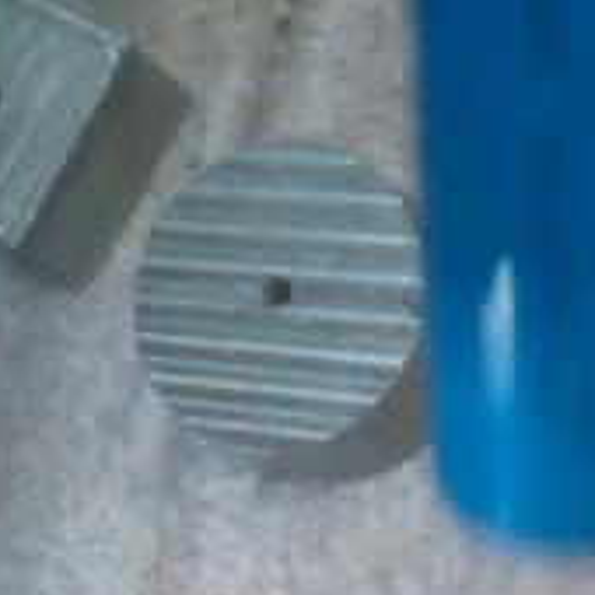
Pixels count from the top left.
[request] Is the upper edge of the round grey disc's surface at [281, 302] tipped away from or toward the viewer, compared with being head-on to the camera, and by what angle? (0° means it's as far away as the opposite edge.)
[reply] 12 degrees away from the viewer
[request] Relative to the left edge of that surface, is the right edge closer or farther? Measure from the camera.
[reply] Closer
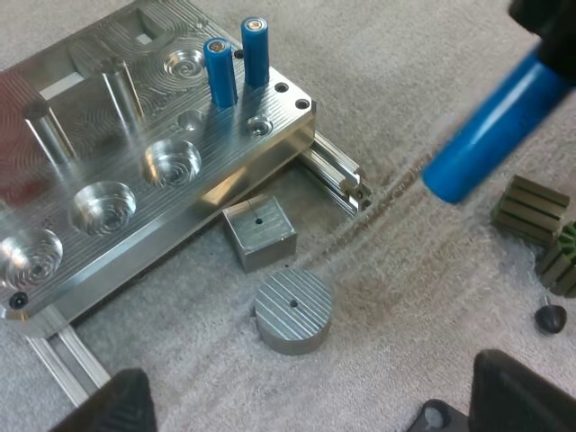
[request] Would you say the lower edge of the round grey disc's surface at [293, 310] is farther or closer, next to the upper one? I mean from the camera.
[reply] Closer
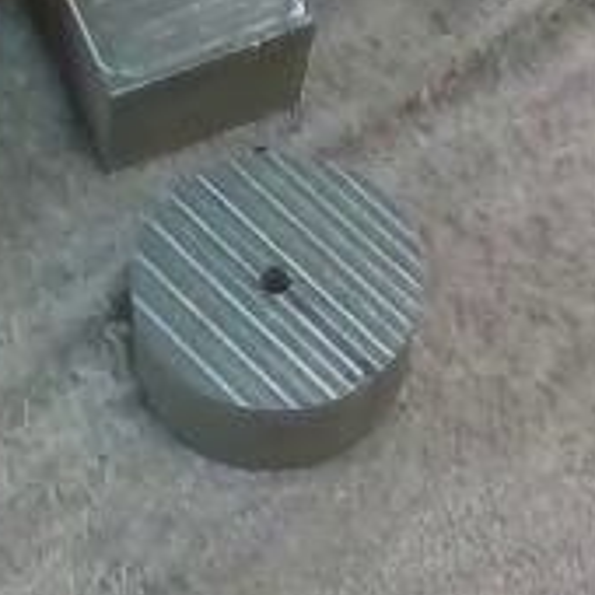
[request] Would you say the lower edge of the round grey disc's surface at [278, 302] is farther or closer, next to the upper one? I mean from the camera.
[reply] Closer
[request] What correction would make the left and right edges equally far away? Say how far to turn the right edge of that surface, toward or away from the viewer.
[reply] Turn it 1 degree toward the viewer
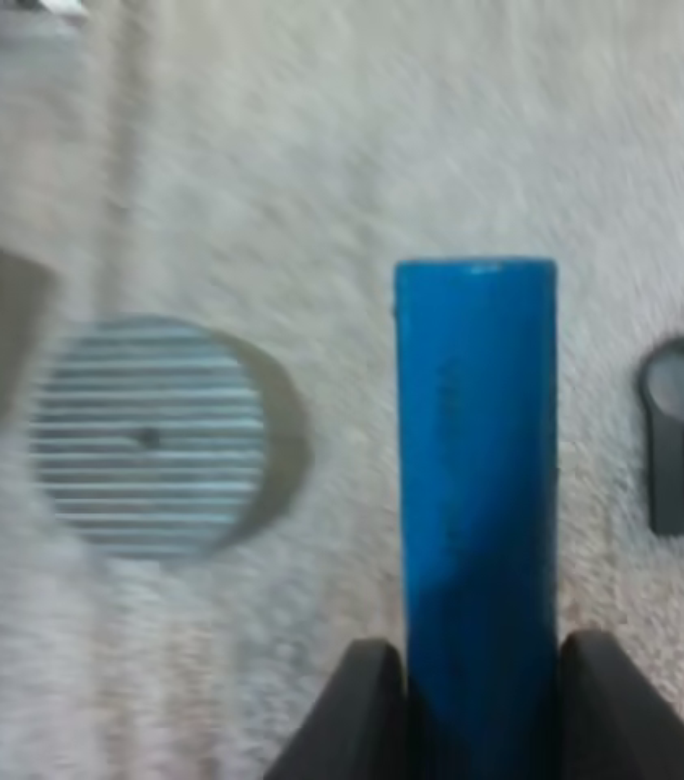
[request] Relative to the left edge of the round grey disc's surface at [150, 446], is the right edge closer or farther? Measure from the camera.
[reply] Closer
